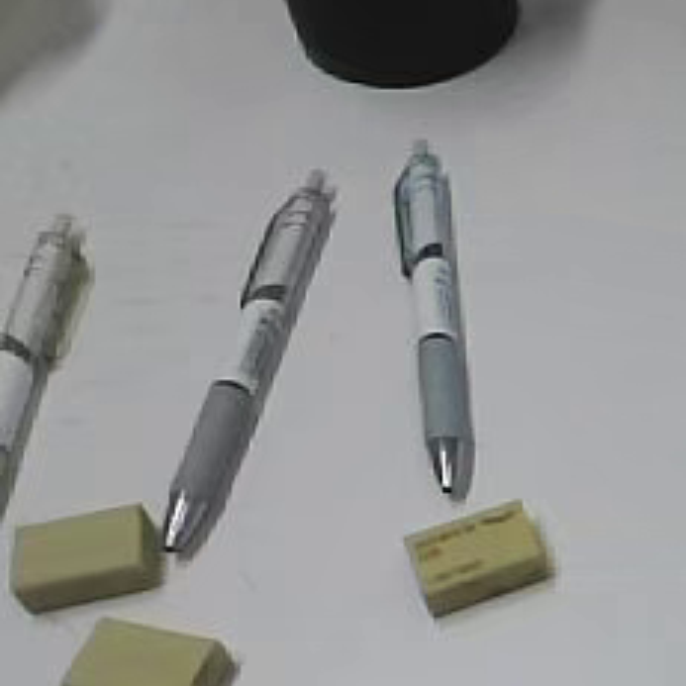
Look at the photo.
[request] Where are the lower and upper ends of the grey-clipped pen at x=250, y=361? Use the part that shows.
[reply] x=177, y=553 and x=321, y=173
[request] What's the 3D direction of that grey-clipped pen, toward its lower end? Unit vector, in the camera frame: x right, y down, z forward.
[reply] x=-0.24, y=0.75, z=-0.61
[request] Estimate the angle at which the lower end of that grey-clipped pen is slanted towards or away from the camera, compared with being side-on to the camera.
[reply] 37 degrees towards
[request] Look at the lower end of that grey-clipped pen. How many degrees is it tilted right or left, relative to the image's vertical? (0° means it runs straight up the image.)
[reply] 21 degrees left
